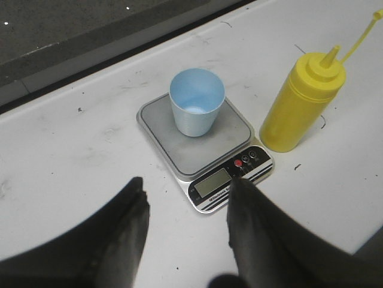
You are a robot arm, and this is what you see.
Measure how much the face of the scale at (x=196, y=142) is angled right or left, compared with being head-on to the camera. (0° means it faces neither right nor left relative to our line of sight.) 5° right
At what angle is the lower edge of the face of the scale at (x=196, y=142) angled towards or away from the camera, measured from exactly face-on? 27° towards the camera
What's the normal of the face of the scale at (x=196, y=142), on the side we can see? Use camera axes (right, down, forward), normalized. [0.06, -0.46, -0.89]
